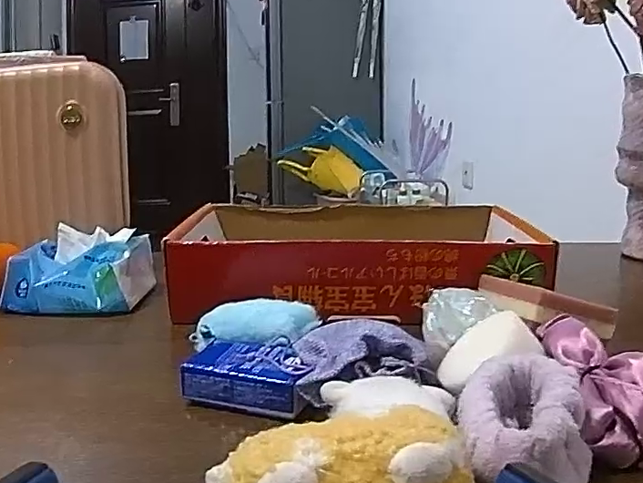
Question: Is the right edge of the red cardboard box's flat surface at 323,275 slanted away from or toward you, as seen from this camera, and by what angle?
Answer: 0°.

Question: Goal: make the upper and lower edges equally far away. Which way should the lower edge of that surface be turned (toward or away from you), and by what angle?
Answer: Turn it toward me by 16°.

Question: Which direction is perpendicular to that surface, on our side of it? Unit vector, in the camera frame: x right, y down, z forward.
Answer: (0.00, 0.22, -0.97)

